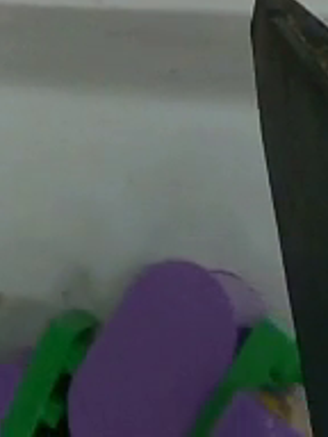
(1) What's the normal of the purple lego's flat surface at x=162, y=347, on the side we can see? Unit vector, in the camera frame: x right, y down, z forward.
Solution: (-0.40, -0.12, -0.91)
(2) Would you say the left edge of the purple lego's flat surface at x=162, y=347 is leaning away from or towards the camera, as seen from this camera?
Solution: Away from the camera
